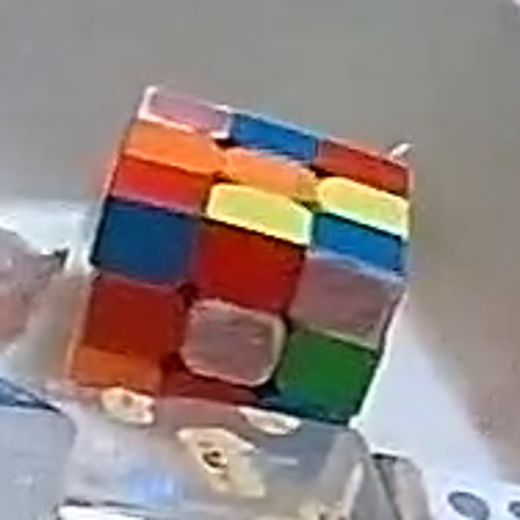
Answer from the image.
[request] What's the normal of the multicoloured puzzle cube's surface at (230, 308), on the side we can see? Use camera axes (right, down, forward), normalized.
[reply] (-0.07, 0.45, -0.89)
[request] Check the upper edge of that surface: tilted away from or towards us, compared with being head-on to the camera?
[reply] Towards us.
